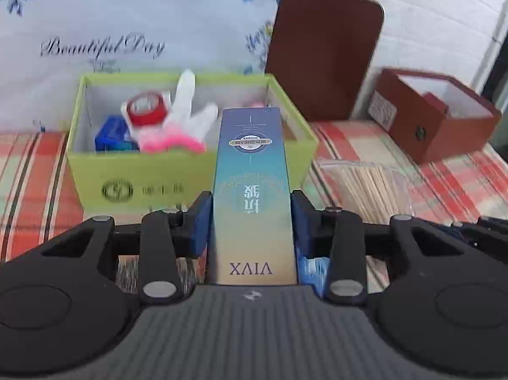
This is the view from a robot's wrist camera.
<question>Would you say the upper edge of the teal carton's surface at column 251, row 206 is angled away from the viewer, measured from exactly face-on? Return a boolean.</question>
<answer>True</answer>
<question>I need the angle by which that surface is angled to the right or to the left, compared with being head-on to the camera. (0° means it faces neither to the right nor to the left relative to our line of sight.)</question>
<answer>To the left by 2 degrees</answer>
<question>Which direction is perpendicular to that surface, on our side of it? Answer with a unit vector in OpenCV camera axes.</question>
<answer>x=-0.03, y=-0.59, z=-0.81</answer>
